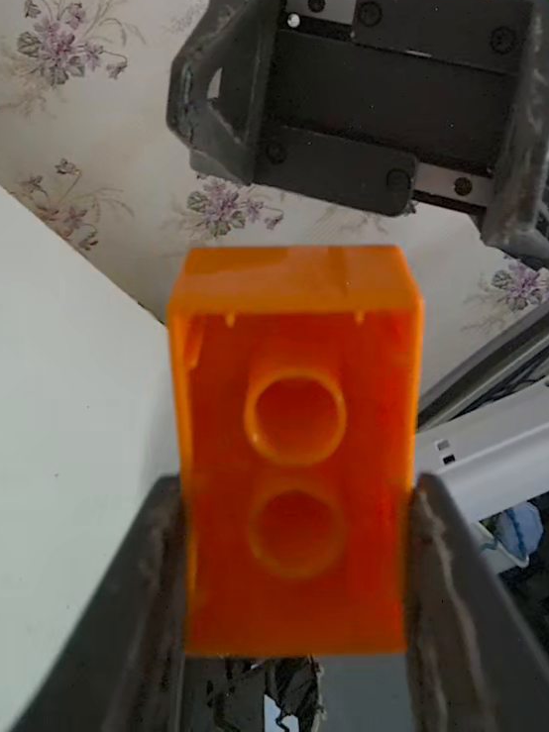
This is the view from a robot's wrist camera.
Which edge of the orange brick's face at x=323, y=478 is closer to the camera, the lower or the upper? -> upper
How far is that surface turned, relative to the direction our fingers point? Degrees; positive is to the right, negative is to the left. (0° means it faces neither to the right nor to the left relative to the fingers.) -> 0
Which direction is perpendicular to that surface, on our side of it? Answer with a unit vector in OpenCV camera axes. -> x=-0.04, y=0.43, z=-0.90
